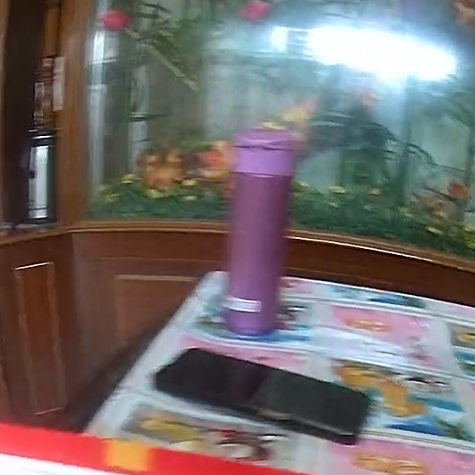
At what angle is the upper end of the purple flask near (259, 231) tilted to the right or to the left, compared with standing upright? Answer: 3 deg left
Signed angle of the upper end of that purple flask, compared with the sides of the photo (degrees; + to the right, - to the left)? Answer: 5
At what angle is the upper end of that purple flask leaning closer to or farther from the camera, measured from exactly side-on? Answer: 8 deg closer
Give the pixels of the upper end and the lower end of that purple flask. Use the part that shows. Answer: (269, 129) and (250, 335)
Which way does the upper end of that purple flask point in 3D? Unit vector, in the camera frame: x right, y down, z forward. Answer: [0.07, -0.99, -0.16]
